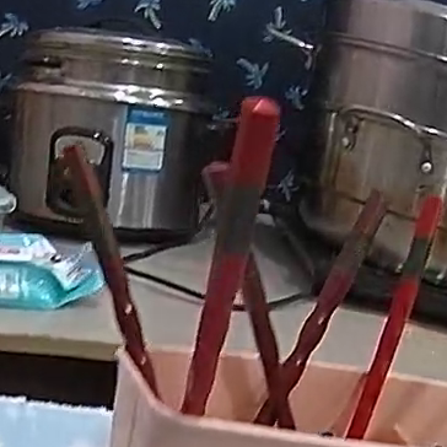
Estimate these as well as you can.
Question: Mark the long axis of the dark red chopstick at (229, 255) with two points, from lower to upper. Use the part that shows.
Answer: (191, 415) and (263, 97)

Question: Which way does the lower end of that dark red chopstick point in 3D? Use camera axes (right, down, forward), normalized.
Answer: (-0.19, 0.86, 0.48)

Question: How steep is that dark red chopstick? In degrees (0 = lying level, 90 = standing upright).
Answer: 73 degrees

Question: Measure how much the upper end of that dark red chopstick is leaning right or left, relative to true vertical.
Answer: 2 degrees right

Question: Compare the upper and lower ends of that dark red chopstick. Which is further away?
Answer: Lower

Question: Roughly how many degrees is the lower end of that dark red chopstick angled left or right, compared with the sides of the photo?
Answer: 13 degrees left

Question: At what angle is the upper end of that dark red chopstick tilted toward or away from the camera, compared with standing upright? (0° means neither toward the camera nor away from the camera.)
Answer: 17 degrees toward

